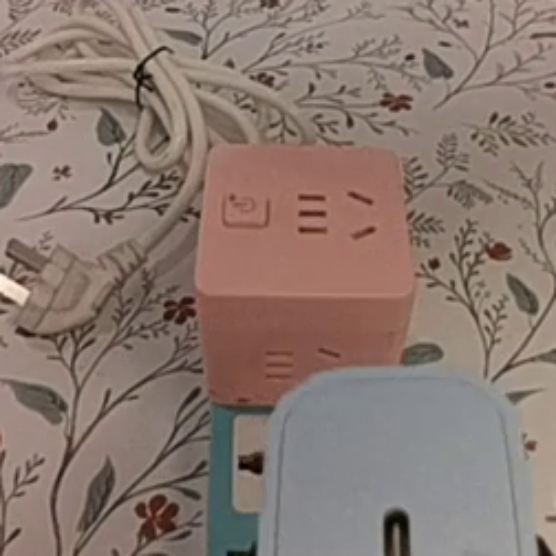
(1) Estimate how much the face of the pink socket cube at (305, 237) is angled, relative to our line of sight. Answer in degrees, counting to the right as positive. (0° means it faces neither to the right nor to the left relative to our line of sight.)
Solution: 3
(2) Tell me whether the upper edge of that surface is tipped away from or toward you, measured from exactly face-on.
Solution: Away from me
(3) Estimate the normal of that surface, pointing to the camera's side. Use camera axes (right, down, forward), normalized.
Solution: [0.02, -0.62, -0.78]
